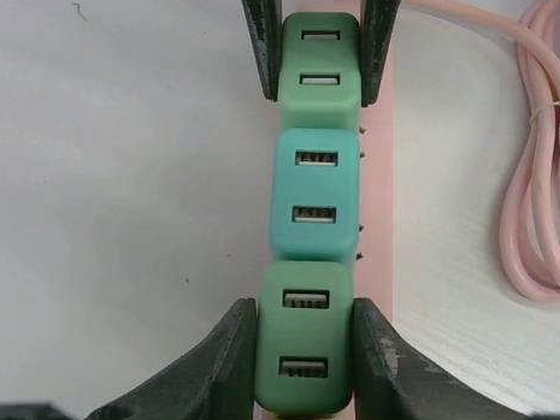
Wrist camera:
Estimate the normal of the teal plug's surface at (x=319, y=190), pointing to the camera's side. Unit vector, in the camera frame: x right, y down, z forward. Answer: x=-0.08, y=-0.40, z=-0.91
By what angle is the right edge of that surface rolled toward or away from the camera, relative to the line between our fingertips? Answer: toward the camera by 1 degree
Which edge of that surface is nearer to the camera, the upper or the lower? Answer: the lower edge
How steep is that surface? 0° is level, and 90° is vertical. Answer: 3 degrees
